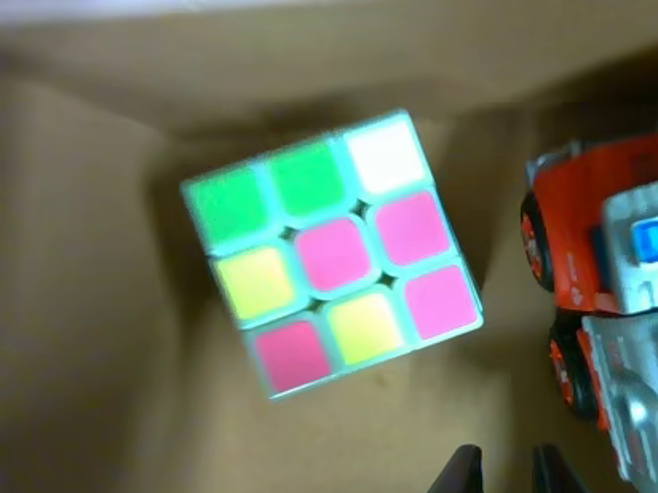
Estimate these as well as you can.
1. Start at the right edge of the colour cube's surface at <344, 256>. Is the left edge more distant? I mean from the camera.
yes
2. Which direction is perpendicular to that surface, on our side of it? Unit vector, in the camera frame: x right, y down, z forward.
(-0.25, -0.01, -0.97)
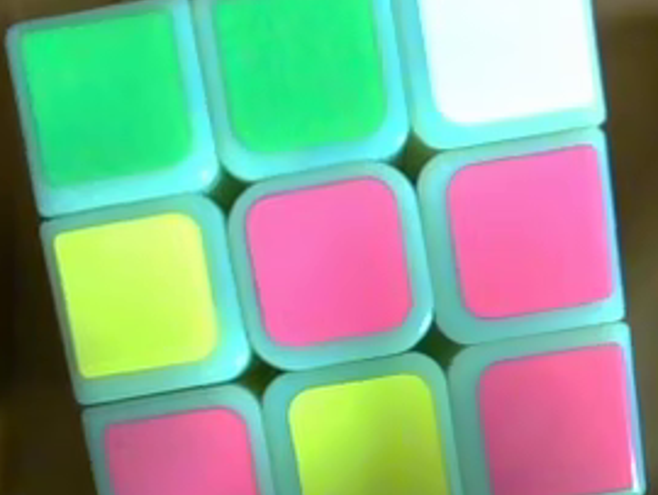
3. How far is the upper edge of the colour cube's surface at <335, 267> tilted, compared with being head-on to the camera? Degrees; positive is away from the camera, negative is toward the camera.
2
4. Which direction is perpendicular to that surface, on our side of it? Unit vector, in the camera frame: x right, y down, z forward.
(-0.06, -0.07, -1.00)
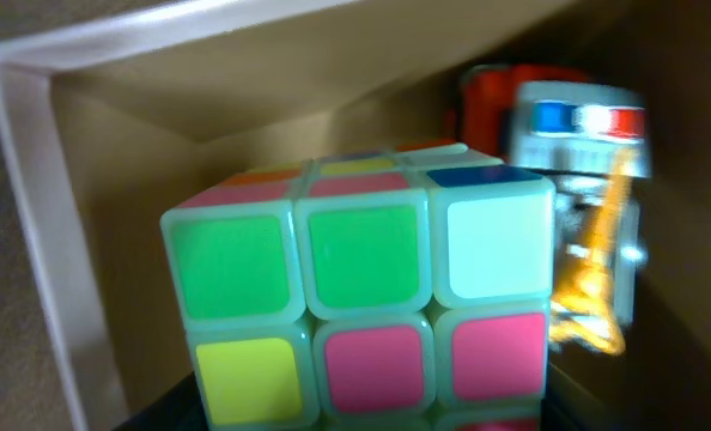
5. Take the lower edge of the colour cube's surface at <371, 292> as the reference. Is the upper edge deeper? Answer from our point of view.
no
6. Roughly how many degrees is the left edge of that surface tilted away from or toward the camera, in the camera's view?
3° toward the camera
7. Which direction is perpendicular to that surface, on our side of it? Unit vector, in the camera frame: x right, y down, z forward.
(0.01, 0.23, -0.97)
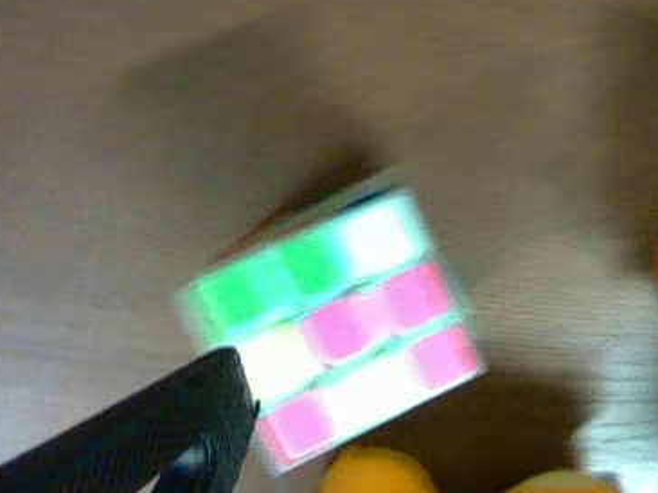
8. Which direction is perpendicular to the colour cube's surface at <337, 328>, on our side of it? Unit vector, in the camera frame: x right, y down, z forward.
(-0.09, 0.22, -0.97)
